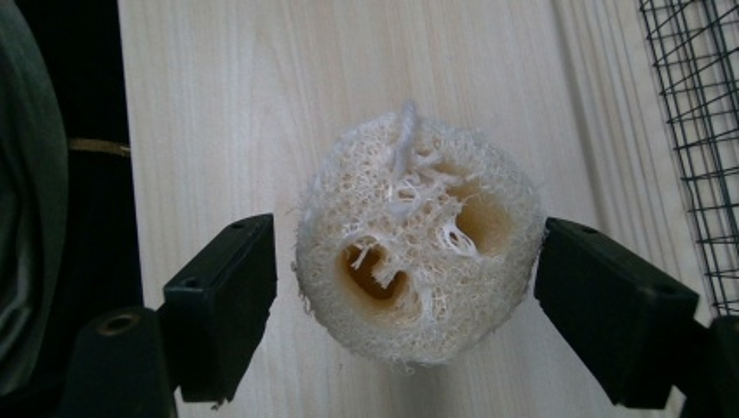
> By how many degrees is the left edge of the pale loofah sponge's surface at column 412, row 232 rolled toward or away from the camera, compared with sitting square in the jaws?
Away from the camera by 2 deg
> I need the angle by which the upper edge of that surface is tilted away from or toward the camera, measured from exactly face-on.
Toward the camera by 3 deg
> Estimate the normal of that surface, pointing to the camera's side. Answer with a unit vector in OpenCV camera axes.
[-0.02, 0.00, -1.00]
